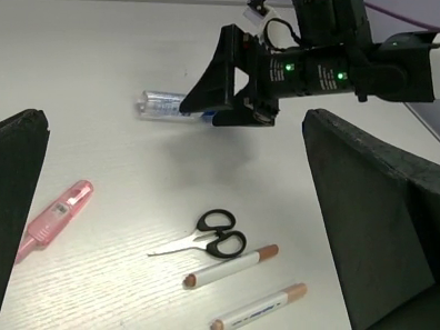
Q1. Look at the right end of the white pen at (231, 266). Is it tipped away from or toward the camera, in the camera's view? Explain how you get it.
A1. Ends: right (278, 248); left (184, 284)
Axis, left to right (right, down, forward): (0.83, -0.20, 0.51)
Result: Away from the camera.

